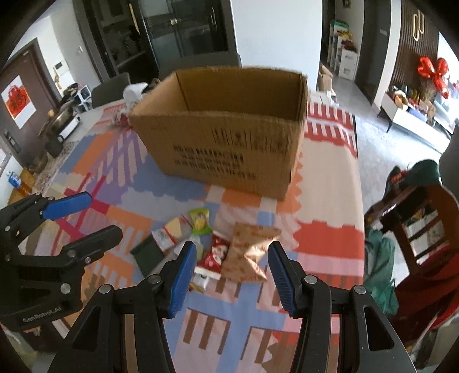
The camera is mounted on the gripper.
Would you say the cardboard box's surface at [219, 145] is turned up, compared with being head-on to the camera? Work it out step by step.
Normal (right, down, forward): (-0.33, 0.82, -0.46)
Result: no
